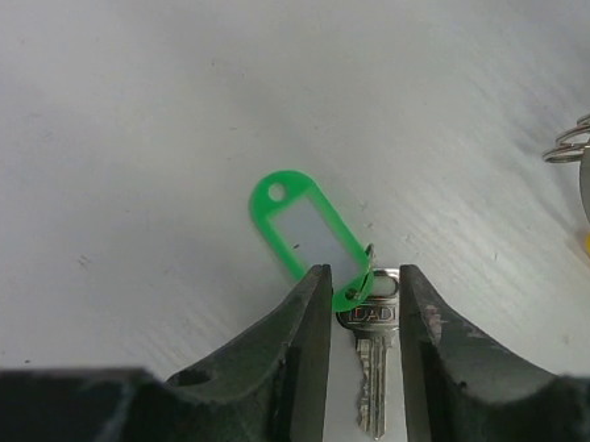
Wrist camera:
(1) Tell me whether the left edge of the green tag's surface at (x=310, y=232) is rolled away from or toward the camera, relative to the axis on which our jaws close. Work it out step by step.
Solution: Normal (right, down, forward): (0.00, -0.07, -1.00)
Line between the fingertips: (0.99, -0.01, -0.14)
Result: Toward.
